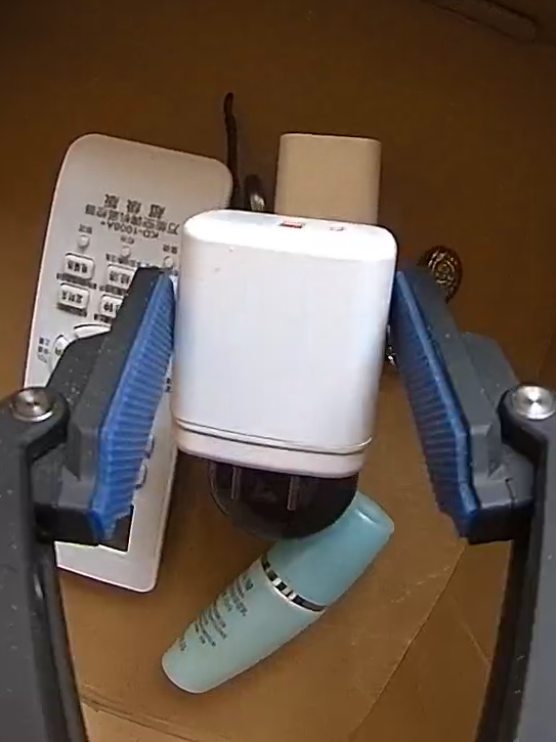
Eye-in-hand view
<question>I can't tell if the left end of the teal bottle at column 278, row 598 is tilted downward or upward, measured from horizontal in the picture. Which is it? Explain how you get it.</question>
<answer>Ends: left column 163, row 674; right column 386, row 511
Result: Down.</answer>
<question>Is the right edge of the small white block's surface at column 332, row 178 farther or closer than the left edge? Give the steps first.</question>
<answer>Normal (right, down, forward): (0.16, 0.15, -0.98)
Result: Farther.</answer>
